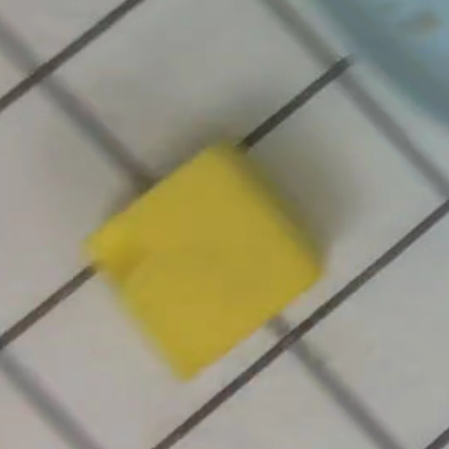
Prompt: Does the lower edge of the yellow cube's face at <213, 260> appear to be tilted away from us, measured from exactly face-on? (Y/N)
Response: Y

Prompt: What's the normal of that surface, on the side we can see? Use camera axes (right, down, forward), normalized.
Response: [-0.09, 0.14, -0.99]

